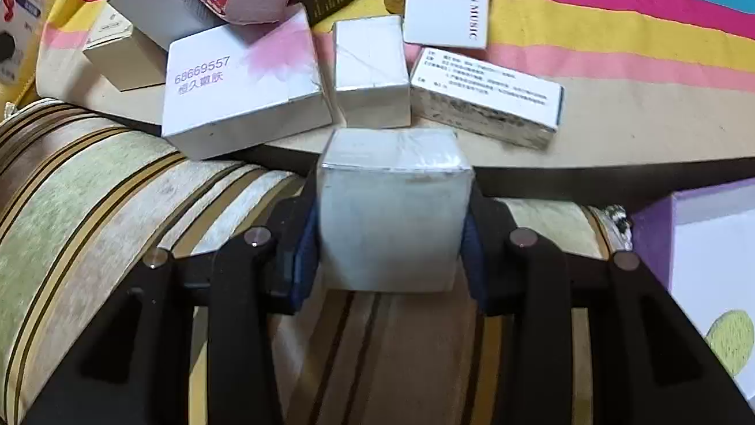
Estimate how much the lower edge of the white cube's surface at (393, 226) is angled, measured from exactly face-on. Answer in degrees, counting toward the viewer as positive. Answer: -30
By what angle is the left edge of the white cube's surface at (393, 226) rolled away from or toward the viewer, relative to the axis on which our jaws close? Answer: Away from the viewer by 2°.
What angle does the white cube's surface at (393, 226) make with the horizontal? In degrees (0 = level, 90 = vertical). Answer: 41°.
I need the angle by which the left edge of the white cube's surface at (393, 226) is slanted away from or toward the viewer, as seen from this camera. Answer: Away from the viewer by 2°.
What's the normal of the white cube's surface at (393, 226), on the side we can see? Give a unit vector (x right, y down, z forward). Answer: (-0.07, 0.47, -0.88)
